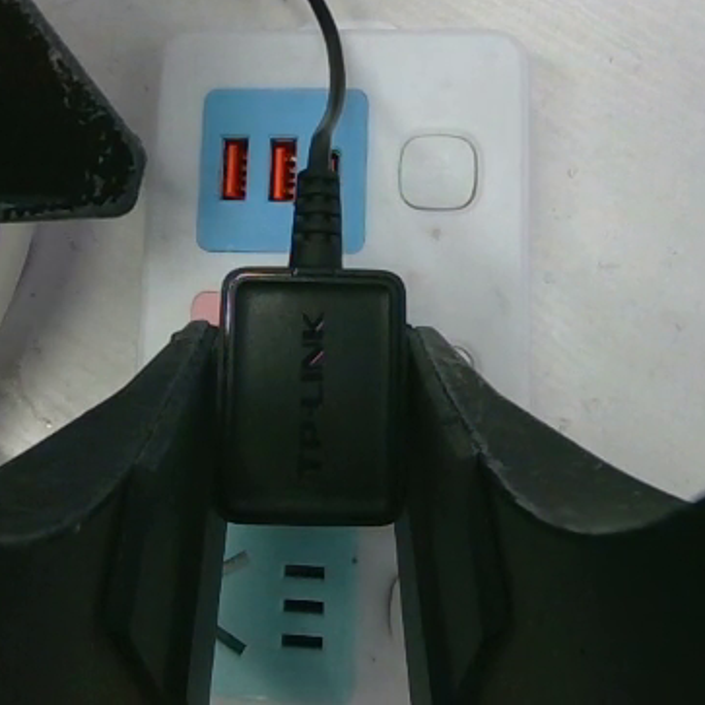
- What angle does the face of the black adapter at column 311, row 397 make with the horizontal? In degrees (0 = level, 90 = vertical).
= 11 deg.
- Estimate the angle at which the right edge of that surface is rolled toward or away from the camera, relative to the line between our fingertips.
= 1 deg toward.
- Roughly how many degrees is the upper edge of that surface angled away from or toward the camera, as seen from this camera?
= 8 deg away.
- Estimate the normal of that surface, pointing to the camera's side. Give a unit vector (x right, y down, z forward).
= (0.02, -0.19, -0.98)
